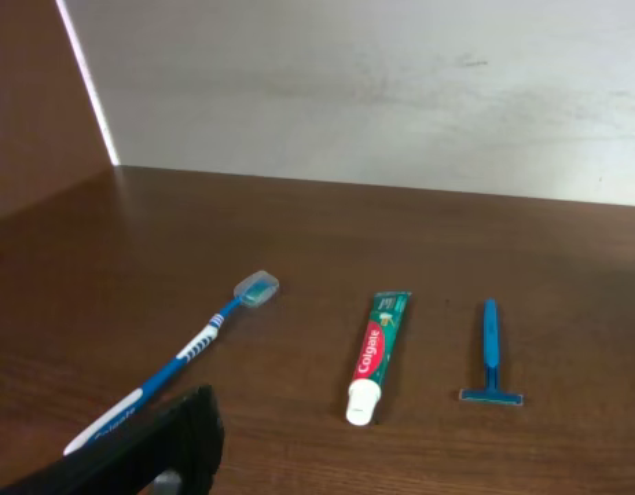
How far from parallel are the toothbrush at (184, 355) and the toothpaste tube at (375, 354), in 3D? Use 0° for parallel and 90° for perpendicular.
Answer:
11 degrees
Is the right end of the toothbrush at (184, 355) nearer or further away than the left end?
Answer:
further away
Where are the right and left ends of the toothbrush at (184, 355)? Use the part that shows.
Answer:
(270, 273) and (71, 460)
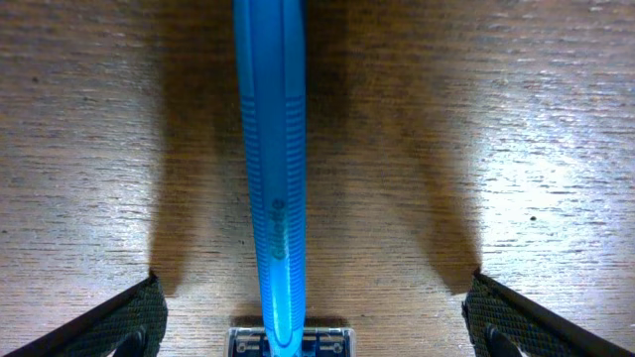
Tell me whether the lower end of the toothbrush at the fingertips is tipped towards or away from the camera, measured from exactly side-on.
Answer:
away
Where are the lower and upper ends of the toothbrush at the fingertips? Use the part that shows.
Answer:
(290, 356) and (265, 0)
